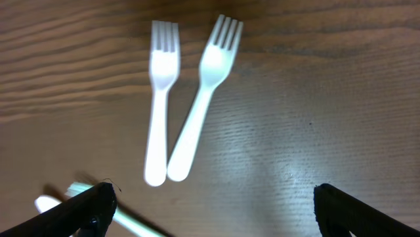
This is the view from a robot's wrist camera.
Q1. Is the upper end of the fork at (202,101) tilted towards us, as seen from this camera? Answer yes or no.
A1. Yes.

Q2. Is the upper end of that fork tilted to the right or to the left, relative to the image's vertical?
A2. Right.

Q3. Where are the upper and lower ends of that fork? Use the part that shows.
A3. (234,19) and (172,180)

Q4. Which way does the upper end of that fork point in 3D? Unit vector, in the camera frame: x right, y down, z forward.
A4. x=0.36, y=-0.88, z=-0.31

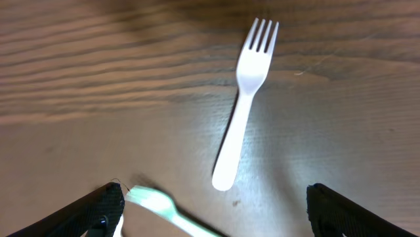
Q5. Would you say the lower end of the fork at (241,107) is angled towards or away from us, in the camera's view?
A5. Away.

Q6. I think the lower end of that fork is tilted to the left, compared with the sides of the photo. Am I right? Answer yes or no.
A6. Yes.

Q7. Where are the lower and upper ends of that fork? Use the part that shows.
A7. (221,190) and (263,19)

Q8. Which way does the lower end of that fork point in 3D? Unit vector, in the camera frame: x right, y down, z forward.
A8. x=-0.18, y=0.91, z=0.37

